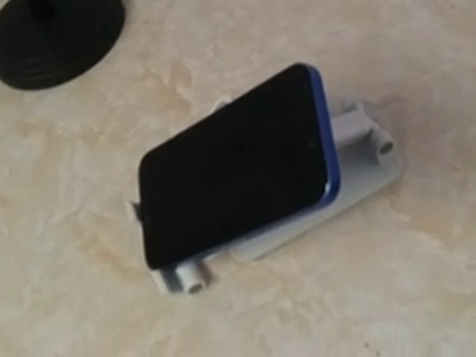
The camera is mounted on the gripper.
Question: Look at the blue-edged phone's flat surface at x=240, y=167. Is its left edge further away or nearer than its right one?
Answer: Further away

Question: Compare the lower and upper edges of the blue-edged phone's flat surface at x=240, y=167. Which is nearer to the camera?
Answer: Lower

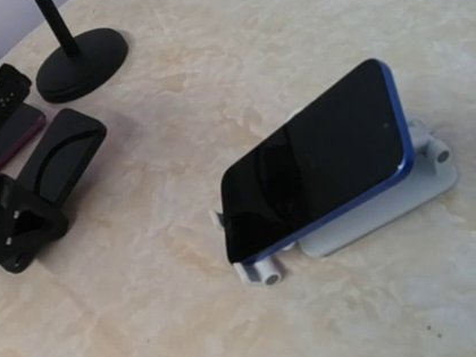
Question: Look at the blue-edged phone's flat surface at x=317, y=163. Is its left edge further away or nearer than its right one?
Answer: Further away

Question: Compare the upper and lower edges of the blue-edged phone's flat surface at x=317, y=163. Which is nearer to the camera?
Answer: Lower

